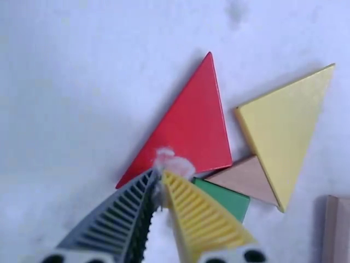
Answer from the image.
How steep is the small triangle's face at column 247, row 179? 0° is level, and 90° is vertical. 2°
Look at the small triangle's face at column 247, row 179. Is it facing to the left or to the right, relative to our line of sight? right
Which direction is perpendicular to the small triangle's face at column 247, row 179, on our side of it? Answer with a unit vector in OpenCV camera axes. x=0.09, y=0.00, z=-1.00
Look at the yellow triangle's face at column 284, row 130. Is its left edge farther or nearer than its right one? nearer
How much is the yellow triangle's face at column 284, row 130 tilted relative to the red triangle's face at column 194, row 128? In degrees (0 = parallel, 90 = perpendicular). 3°
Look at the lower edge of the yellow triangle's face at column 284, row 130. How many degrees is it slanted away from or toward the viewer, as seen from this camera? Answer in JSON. {"direction": "toward", "degrees": 1}
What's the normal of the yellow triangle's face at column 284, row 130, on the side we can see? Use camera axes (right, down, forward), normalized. x=0.11, y=-0.02, z=-0.99
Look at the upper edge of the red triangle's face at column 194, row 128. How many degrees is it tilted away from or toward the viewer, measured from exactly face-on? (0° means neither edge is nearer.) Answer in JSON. {"direction": "away", "degrees": 2}
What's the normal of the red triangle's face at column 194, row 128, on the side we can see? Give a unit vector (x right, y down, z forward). x=0.07, y=-0.03, z=-1.00
